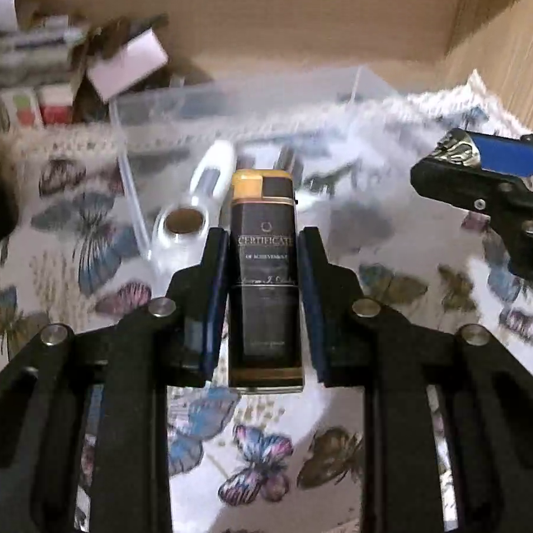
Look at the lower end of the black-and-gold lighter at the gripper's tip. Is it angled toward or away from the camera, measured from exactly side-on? Toward.
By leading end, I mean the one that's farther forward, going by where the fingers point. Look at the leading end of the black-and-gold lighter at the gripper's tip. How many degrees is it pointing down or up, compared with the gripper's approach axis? Up by 39 degrees.
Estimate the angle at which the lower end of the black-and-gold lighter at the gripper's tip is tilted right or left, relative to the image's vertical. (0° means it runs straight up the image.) Right by 3 degrees.
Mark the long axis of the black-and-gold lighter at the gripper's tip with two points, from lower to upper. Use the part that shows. (270, 393) and (258, 168)
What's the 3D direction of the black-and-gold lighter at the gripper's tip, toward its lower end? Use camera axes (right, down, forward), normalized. x=0.05, y=0.96, z=-0.29
